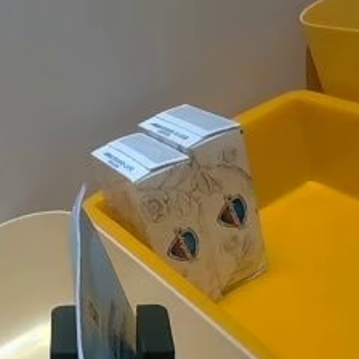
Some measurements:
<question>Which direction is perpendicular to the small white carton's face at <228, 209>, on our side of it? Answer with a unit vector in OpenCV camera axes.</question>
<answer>x=0.50, y=0.28, z=-0.82</answer>
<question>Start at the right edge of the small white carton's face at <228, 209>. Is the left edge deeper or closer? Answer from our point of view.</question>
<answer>closer</answer>
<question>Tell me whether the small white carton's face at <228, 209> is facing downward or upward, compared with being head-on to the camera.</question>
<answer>down</answer>
